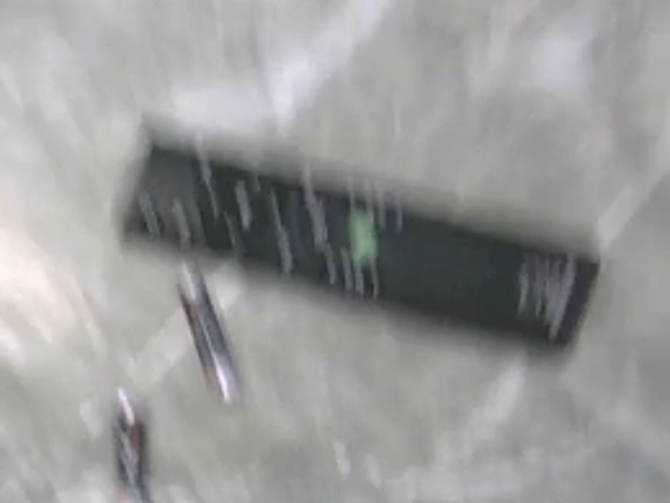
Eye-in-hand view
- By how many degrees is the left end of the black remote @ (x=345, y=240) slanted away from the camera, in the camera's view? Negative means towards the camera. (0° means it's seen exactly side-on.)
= -8
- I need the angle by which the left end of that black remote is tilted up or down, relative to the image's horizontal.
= up by 16 degrees
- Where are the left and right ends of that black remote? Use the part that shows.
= (x=136, y=181) and (x=587, y=308)
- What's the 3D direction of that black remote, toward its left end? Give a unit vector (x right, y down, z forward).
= [-0.94, -0.31, -0.14]
